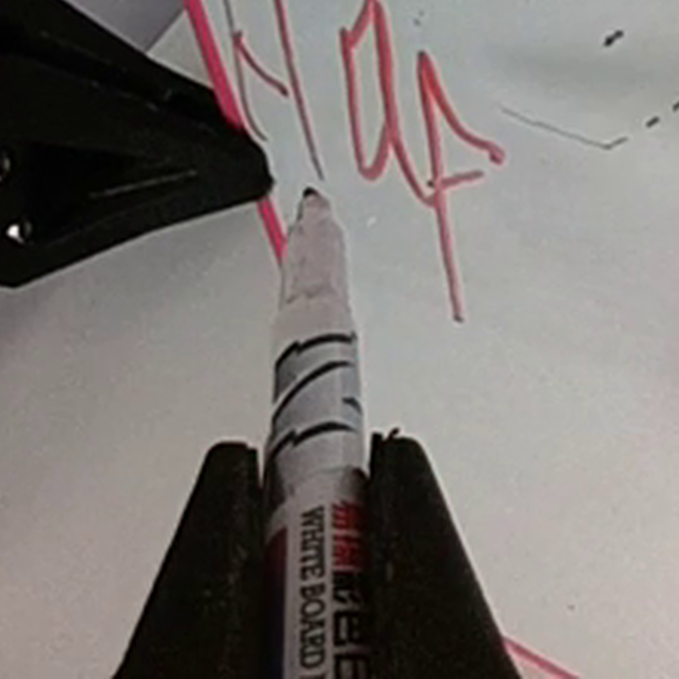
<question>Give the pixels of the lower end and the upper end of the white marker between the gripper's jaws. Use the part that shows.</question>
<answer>[315, 678] and [315, 188]</answer>
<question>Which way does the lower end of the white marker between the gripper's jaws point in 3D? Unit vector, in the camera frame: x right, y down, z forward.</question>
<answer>(0.02, 0.52, -0.85)</answer>
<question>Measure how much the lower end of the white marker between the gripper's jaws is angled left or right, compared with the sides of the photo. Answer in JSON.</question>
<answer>{"direction": "none", "degrees": 0}</answer>
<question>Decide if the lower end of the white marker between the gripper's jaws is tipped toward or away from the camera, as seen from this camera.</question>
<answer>Toward</answer>
